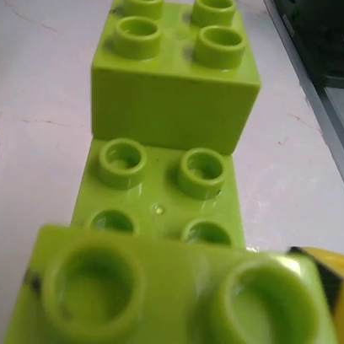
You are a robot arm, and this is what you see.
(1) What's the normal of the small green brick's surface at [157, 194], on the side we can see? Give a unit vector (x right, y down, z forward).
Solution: x=0.16, y=-0.56, z=-0.81
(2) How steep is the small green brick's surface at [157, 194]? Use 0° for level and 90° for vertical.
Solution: 4 degrees.
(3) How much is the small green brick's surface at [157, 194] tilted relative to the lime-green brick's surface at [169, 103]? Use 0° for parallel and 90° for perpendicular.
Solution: 82 degrees.
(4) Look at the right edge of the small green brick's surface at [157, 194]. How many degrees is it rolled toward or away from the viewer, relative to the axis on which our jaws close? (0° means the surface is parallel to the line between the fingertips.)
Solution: 4 degrees away.
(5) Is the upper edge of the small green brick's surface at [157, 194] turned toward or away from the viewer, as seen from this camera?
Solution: Away.
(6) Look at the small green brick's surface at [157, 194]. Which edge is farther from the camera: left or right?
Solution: Right.
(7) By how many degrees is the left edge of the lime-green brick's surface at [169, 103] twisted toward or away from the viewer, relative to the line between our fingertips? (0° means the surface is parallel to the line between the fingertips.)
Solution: 7 degrees away.
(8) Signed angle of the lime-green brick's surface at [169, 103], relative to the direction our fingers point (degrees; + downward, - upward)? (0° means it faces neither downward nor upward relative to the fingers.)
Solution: 16
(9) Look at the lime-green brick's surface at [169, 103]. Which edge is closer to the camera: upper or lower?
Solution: Upper.
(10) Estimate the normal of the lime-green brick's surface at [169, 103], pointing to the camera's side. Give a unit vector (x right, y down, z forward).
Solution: x=-0.03, y=0.73, z=-0.68
